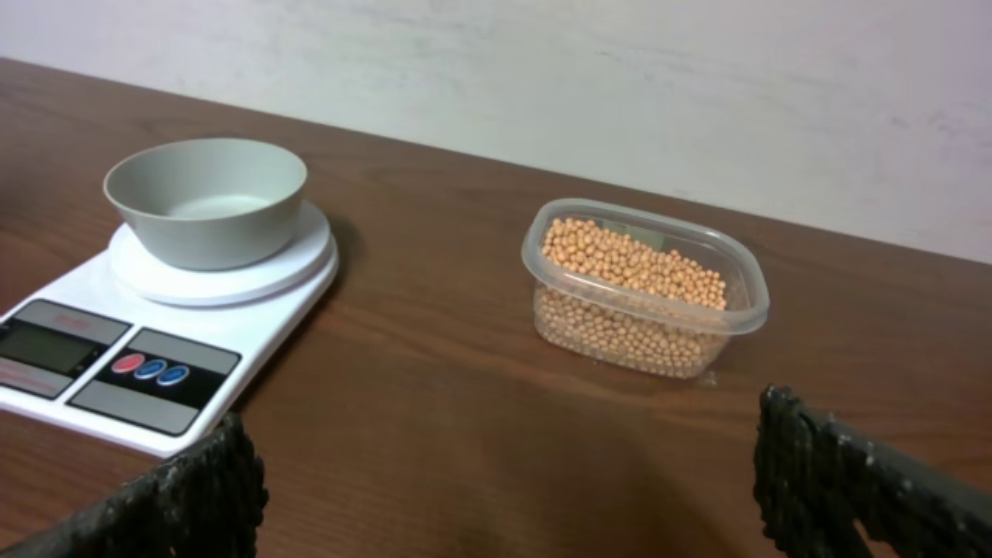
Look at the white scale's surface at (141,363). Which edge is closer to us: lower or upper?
Lower.

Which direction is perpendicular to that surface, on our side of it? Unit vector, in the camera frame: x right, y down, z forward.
(0.11, -0.73, -0.67)

